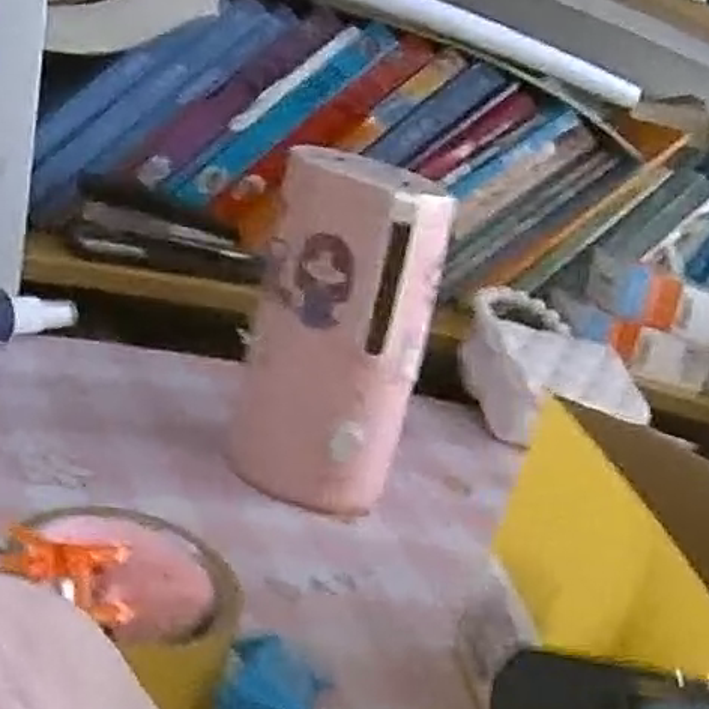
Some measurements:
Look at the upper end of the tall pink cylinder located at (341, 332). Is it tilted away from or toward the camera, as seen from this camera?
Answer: toward
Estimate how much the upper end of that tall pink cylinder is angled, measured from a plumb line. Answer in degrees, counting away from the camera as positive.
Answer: 0
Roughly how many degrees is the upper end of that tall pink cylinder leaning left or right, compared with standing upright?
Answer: 1° left
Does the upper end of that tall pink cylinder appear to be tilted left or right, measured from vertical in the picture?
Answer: right
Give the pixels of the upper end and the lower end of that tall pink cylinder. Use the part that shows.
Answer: (375, 160) and (299, 504)
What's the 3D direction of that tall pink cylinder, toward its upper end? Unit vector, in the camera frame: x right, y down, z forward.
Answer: x=0.25, y=-0.93, z=-0.28
